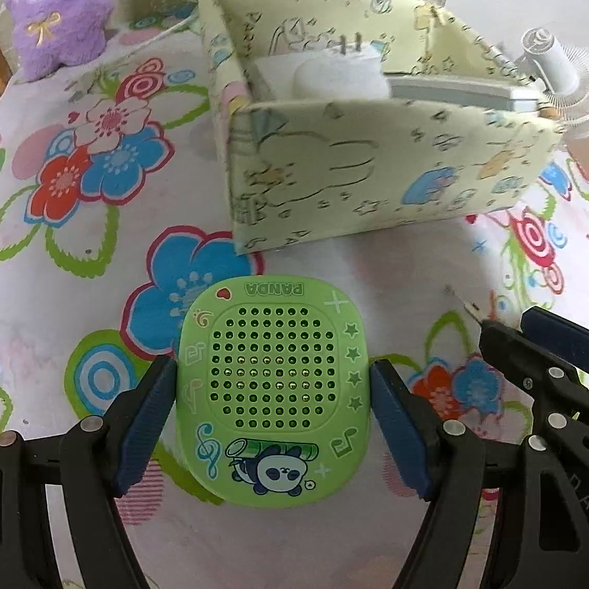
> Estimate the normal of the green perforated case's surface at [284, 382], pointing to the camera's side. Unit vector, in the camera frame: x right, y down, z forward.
[0.06, -0.35, -0.93]
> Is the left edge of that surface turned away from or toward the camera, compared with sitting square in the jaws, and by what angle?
2 degrees away
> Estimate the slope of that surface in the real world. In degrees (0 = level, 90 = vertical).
3 degrees
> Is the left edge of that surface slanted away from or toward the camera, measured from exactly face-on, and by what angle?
2 degrees toward
